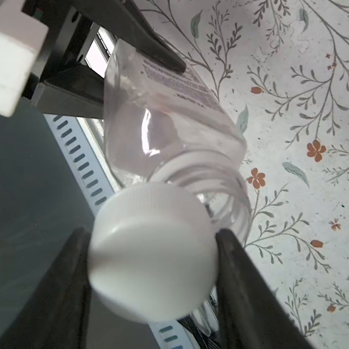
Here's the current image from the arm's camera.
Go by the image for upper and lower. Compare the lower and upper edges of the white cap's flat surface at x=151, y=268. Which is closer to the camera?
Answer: upper
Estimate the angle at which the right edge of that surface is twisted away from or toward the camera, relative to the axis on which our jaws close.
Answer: 0 degrees
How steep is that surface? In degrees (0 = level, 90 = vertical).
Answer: 18 degrees
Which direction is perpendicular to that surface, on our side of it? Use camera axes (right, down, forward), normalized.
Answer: (0.06, 0.44, -0.90)
